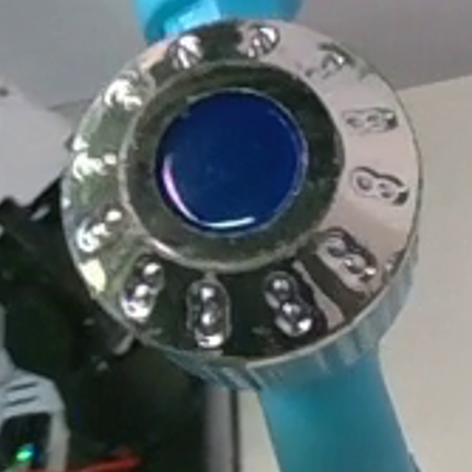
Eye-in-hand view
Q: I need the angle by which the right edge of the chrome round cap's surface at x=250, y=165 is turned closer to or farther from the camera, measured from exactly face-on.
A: 7 degrees closer to the camera
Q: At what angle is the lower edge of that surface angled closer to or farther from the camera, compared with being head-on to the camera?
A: 13 degrees closer to the camera
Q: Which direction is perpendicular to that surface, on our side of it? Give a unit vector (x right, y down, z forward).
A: x=-0.13, y=-0.16, z=-0.98
